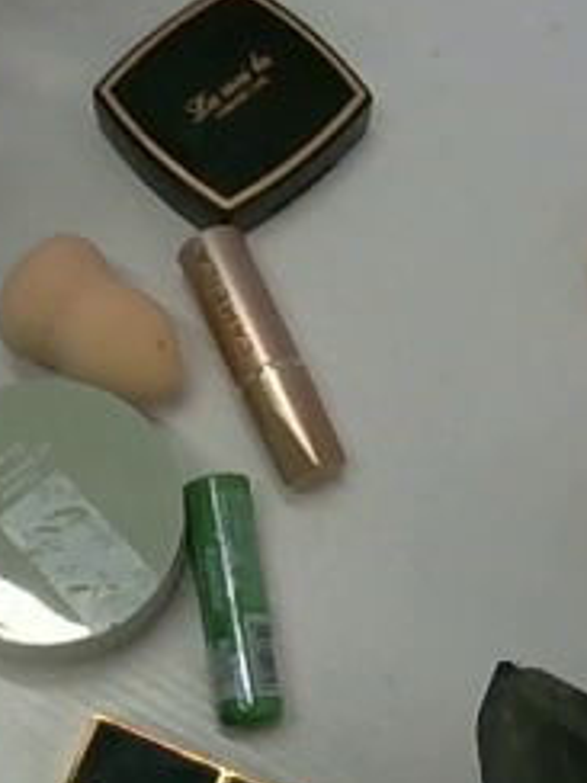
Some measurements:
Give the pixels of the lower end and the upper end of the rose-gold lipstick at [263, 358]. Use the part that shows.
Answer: [322, 484] and [203, 231]
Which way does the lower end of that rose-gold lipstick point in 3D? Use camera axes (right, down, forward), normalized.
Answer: x=0.41, y=0.86, z=-0.32
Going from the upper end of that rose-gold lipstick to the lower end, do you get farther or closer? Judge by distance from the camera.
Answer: Closer.
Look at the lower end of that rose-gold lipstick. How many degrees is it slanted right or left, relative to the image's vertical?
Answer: 25° right.
